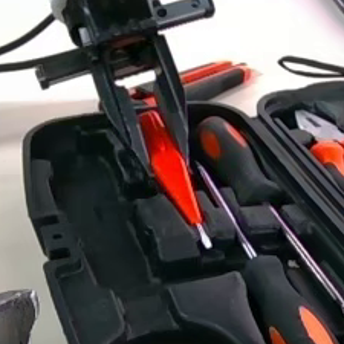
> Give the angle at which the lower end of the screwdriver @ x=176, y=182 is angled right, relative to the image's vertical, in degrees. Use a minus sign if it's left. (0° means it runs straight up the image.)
24
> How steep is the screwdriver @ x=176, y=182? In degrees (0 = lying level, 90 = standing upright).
8 deg
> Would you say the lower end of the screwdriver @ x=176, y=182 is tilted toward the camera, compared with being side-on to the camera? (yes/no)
Yes
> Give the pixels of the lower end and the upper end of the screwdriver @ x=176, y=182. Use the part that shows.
x=207, y=249 and x=144, y=112
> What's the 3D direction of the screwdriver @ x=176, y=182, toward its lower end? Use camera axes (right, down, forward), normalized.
(0.28, 0.61, -0.74)
